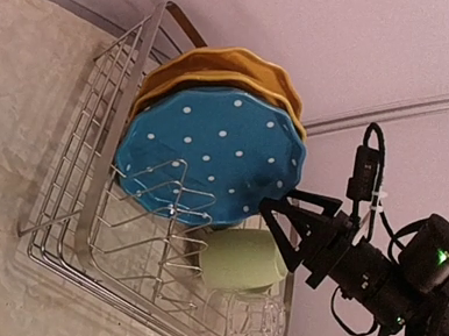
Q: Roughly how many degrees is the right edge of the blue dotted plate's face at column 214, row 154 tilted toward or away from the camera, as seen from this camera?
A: 6° away
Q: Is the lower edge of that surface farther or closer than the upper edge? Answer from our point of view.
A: farther
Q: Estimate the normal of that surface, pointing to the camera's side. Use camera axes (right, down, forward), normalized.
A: x=0.09, y=0.72, z=-0.69
